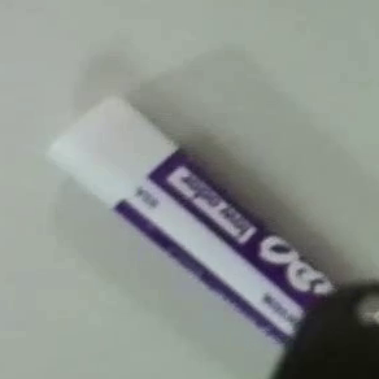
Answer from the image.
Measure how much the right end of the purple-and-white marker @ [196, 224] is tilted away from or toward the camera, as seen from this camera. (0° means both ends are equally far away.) 0°.
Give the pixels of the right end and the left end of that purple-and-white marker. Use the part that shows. [305, 320] and [78, 120]
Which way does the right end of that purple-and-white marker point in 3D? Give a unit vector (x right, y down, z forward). x=0.70, y=0.71, z=-0.03
